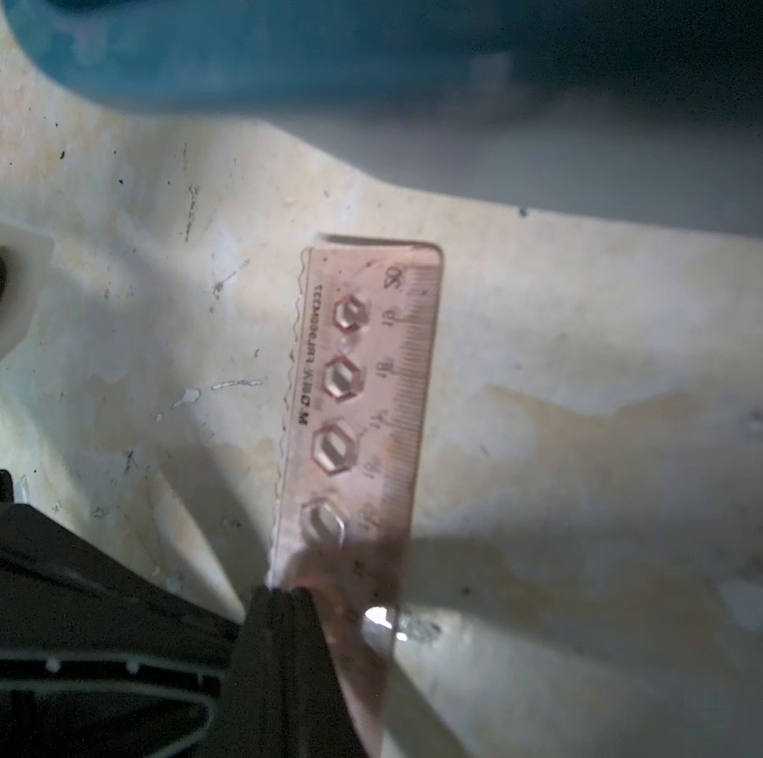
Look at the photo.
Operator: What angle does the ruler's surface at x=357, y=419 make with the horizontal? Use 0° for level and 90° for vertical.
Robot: 1 deg.
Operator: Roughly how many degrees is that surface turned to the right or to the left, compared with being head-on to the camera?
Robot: To the left by 29 deg.
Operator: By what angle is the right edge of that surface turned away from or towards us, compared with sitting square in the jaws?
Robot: Towards us by 39 deg.
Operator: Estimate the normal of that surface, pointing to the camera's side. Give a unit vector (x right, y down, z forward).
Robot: (-0.44, 0.01, -0.90)
